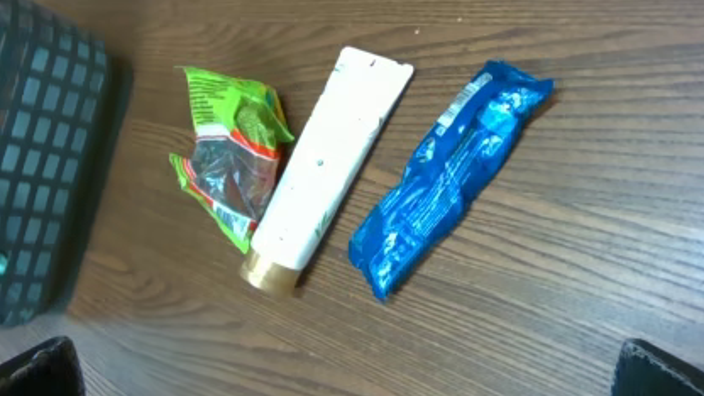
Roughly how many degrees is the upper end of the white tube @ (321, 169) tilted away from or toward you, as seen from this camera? 5 degrees away.
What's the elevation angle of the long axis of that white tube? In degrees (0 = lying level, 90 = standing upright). 9 degrees.
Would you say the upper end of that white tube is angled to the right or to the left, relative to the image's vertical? Right.
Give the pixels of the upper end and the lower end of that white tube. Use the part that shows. (385, 52) and (257, 287)
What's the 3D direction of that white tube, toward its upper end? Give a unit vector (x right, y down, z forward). [0.47, -0.88, 0.06]
